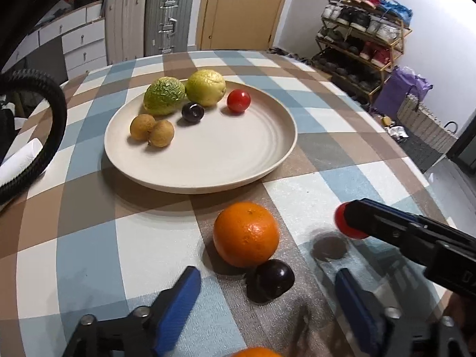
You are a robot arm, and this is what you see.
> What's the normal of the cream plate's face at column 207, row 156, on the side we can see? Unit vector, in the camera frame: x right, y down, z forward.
(0.13, -0.66, -0.74)
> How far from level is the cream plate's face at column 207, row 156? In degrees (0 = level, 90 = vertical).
1 deg
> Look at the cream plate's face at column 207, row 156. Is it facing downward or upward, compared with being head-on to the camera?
up
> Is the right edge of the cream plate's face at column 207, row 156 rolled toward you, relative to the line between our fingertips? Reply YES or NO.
NO
